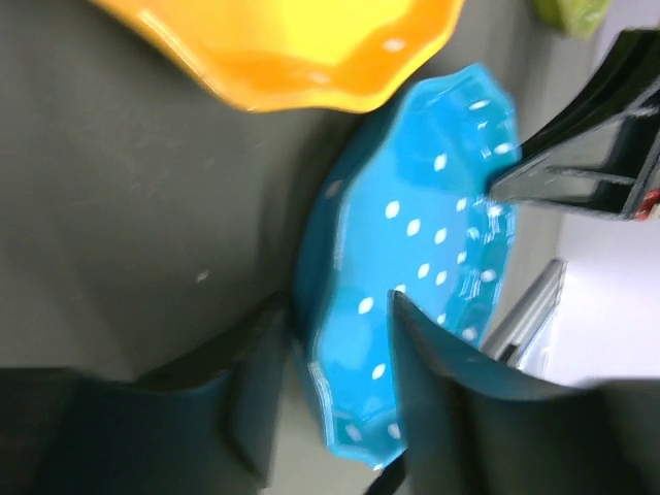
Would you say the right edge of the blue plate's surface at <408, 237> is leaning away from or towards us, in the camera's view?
away
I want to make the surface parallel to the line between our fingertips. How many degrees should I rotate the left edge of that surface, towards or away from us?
turn it away from us by 50°
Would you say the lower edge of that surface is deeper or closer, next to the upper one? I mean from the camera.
deeper
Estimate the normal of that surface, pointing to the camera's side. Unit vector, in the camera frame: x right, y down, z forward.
[0.74, 0.23, -0.63]
